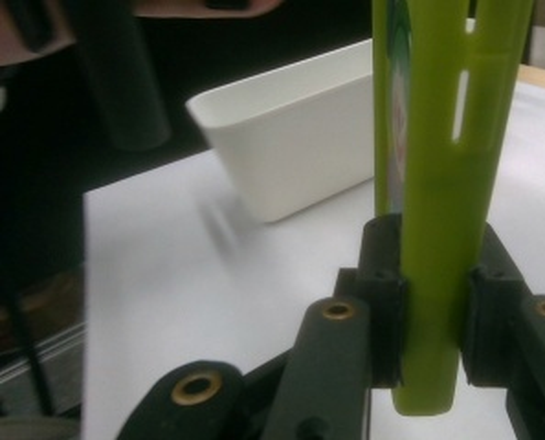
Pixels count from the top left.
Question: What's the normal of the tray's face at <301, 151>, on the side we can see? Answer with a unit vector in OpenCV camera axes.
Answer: x=0.29, y=0.48, z=-0.83

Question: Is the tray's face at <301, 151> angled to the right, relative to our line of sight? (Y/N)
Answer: Y

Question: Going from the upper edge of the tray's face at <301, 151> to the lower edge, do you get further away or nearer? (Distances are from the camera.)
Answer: Further away

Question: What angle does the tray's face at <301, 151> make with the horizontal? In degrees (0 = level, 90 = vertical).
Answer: 89°

